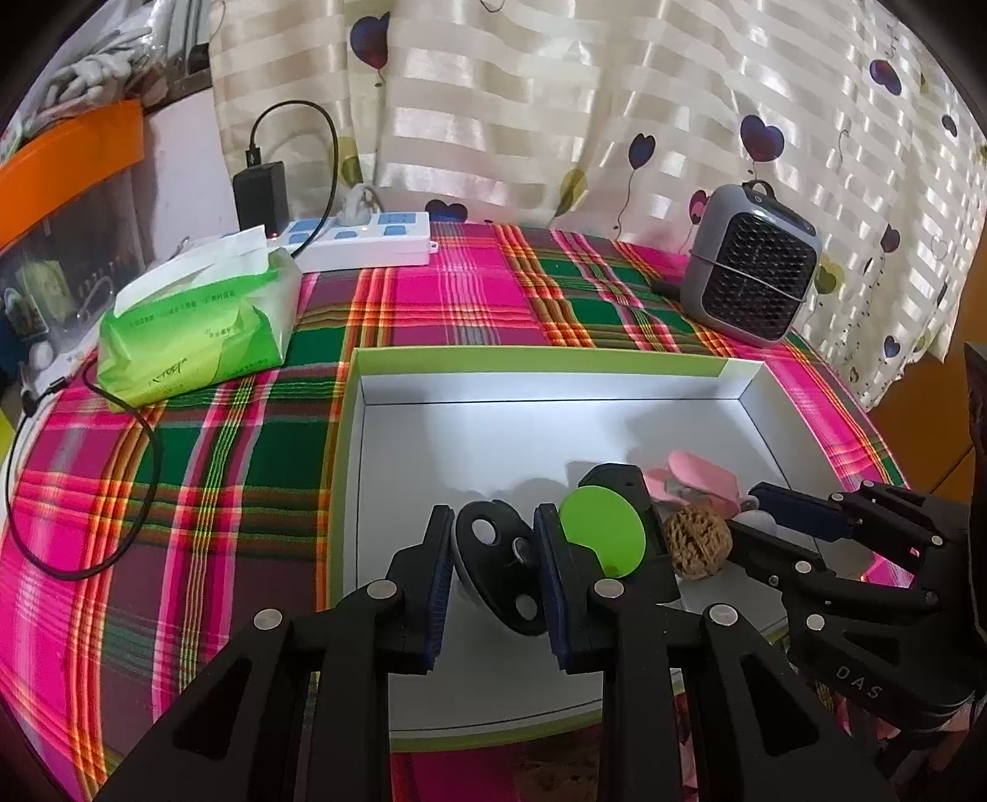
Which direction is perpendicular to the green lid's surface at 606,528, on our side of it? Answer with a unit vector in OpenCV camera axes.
x=0.12, y=-0.65, z=-0.75
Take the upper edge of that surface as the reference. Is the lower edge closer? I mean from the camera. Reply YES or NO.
YES
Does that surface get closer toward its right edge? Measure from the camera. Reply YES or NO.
NO
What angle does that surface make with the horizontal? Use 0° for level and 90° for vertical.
4 degrees
